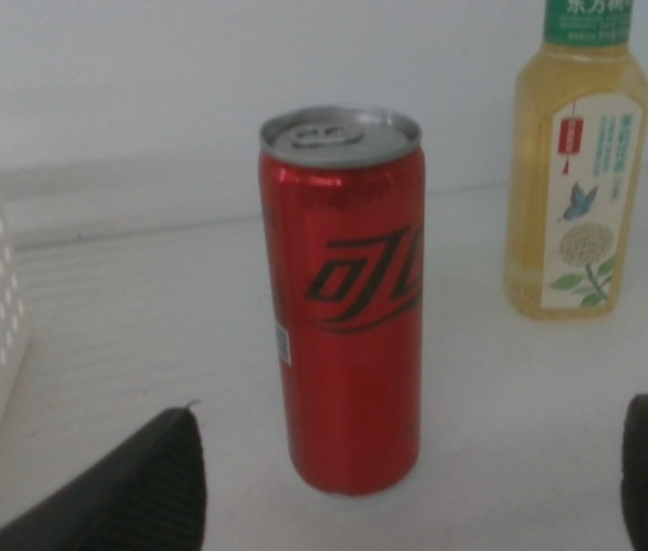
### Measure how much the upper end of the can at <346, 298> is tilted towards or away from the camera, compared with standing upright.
2° towards the camera

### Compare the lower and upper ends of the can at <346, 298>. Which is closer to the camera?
the upper end

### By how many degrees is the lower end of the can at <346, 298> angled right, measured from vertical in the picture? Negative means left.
3

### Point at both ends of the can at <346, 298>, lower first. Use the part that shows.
<356, 495> and <336, 105>

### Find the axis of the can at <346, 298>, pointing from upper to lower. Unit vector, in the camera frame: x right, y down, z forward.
(0.06, 0.84, 0.53)

